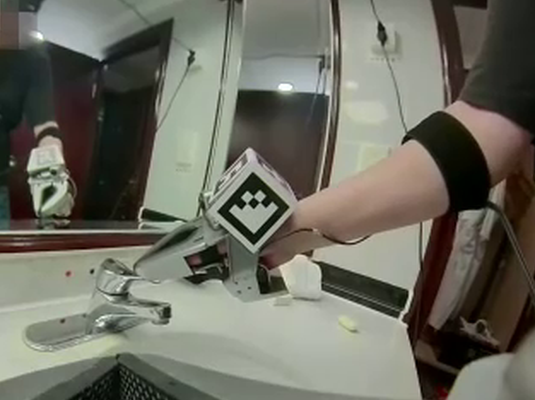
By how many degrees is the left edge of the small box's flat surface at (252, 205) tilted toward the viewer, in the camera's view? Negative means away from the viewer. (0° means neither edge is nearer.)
17

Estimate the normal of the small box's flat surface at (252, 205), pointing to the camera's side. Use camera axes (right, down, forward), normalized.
(0.34, 0.11, -0.93)

